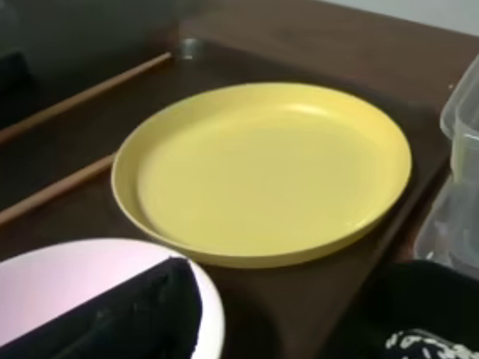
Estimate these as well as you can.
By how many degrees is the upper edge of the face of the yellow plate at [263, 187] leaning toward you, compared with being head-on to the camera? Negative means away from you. -50
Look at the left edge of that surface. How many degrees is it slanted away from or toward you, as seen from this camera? away from me by 7°
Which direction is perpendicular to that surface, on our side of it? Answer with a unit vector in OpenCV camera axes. [-0.10, -0.77, -0.63]
